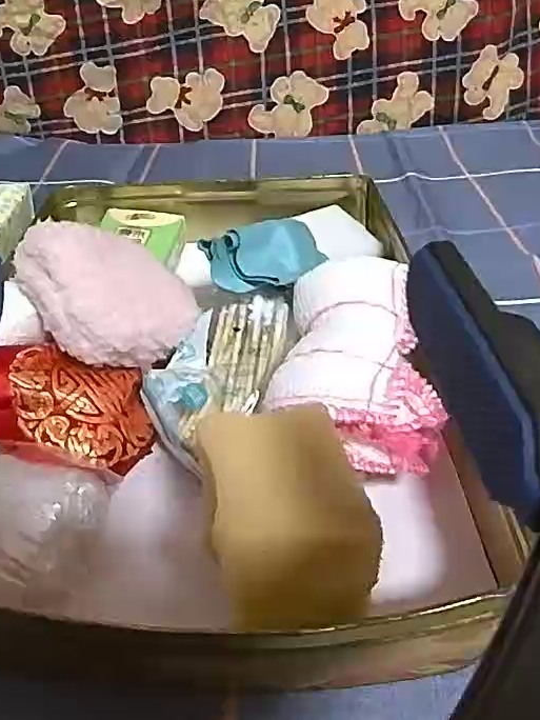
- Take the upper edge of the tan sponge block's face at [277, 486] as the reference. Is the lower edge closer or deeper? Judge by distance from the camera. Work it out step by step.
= Normal (right, down, forward): x=-0.05, y=-0.79, z=-0.61
Result: closer
